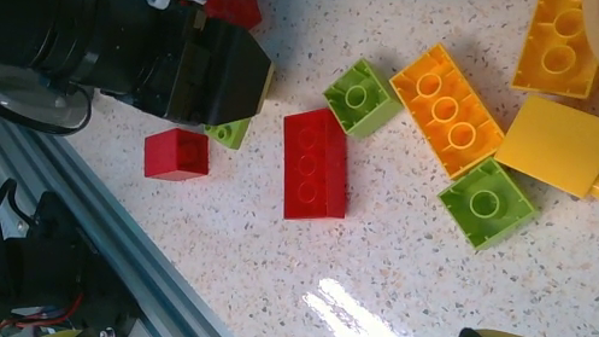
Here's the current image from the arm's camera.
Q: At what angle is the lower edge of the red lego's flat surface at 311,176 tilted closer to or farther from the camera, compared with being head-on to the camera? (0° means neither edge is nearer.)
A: closer by 8 degrees
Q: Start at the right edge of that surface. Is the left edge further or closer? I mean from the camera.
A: further
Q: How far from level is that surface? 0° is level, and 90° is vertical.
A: 1 degree
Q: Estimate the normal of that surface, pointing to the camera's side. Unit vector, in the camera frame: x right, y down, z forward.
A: (-0.55, -0.14, -0.82)
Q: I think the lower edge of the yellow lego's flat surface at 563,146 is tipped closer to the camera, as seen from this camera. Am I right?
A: yes
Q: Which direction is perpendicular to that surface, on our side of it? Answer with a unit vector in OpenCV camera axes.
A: (-0.58, -0.11, -0.81)
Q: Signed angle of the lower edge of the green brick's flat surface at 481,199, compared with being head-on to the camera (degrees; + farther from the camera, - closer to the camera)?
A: -7
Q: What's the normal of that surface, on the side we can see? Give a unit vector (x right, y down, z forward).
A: (-0.48, -0.18, -0.86)
